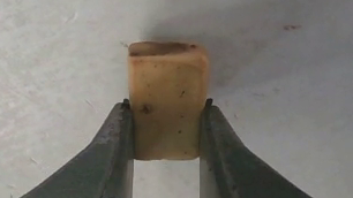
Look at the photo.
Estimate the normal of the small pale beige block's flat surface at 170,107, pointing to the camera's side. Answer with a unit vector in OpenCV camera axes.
x=0.01, y=0.39, z=-0.92
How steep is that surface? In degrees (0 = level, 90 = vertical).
8°
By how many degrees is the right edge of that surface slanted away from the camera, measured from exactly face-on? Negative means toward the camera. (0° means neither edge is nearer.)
0
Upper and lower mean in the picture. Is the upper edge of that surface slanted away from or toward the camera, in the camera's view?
toward
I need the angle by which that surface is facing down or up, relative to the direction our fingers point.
up by 33°
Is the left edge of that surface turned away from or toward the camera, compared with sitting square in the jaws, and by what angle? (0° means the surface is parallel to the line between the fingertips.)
0°
